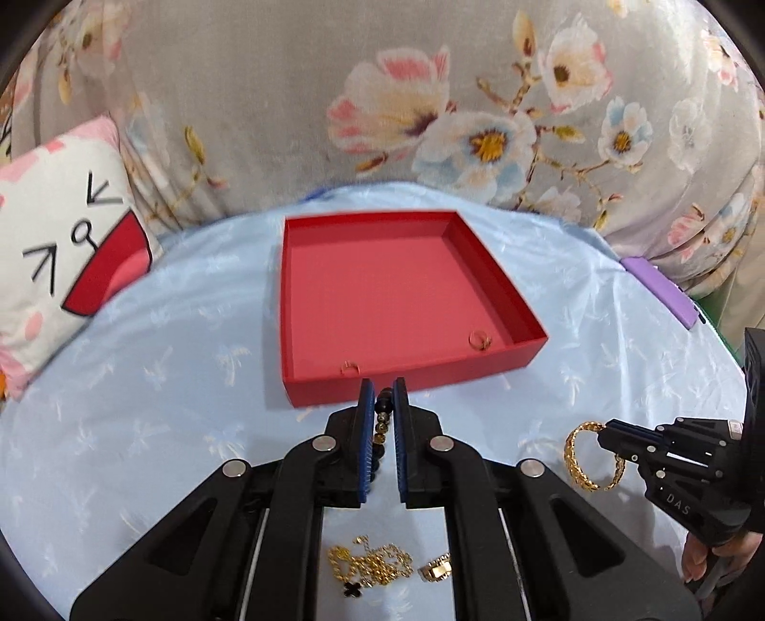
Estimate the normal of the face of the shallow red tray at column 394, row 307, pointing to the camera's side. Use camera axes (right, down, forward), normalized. x=0.09, y=-0.68, z=-0.73
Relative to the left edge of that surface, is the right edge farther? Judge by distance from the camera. Yes.
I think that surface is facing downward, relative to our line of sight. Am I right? No.
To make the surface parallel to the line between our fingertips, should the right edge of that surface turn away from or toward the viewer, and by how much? Turn it toward the viewer by 4°.
